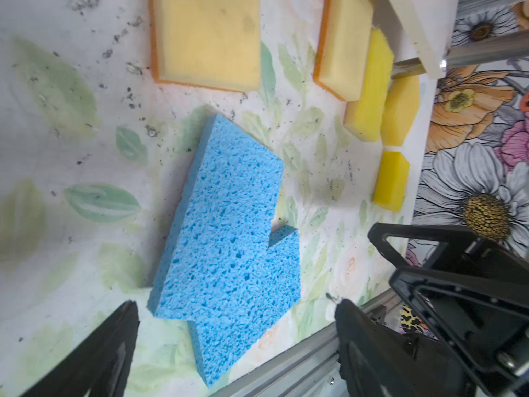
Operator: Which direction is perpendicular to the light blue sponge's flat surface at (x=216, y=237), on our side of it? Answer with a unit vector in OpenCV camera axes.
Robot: (0.71, 0.03, -0.71)
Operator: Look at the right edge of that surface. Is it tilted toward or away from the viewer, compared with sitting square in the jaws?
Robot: away from the viewer
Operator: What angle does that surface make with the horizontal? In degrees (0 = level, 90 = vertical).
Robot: 9 deg
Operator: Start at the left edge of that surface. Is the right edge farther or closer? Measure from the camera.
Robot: farther
